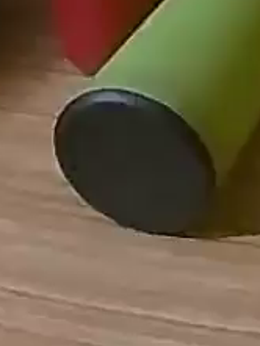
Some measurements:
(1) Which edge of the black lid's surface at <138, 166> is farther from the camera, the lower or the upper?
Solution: the lower edge
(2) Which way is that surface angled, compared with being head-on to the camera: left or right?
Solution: left
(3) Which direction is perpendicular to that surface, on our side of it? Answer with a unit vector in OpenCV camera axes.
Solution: x=-0.39, y=0.56, z=-0.73
